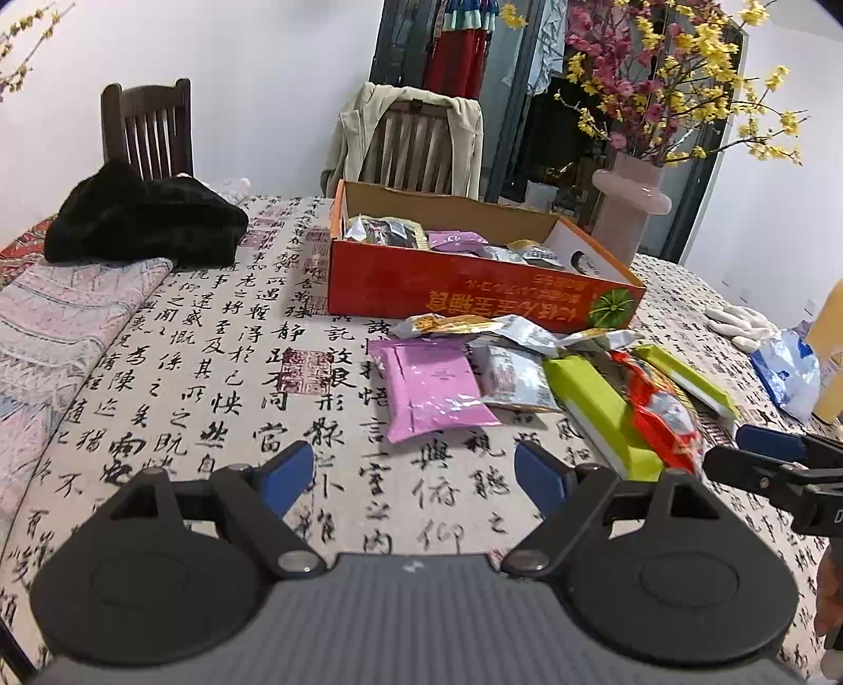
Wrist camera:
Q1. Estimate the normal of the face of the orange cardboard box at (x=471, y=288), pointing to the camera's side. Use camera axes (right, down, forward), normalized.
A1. x=0.13, y=0.62, z=-0.77

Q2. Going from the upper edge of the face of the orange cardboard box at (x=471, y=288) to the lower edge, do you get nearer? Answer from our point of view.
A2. nope

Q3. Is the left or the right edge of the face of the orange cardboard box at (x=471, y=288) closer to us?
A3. left

